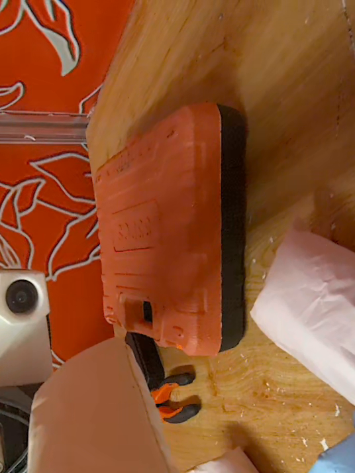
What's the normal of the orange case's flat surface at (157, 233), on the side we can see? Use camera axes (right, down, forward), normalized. x=-0.89, y=0.03, z=-0.46
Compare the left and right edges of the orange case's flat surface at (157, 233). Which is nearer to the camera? right
